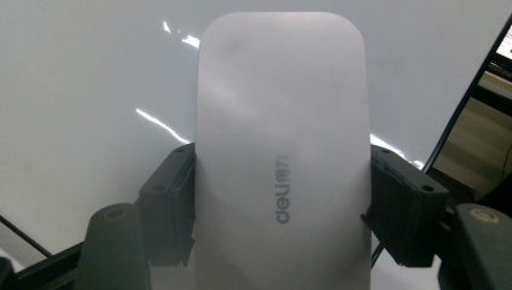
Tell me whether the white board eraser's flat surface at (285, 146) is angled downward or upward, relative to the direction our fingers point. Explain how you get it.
Normal (right, down, forward): x=-0.01, y=-0.11, z=-0.99
Fingers: x=-0.01, y=-0.31, z=0.95
Result: up
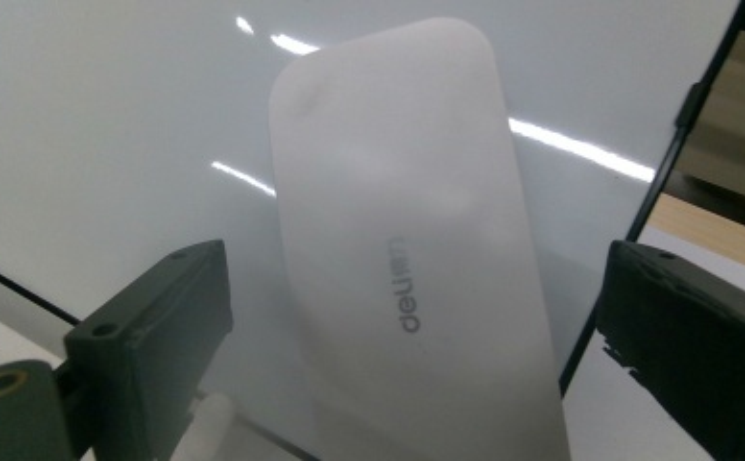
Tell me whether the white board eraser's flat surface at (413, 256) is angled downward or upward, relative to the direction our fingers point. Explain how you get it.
Normal (right, down, forward): x=-0.20, y=-0.04, z=-0.98
Fingers: x=0.01, y=-0.31, z=0.95
Result: up
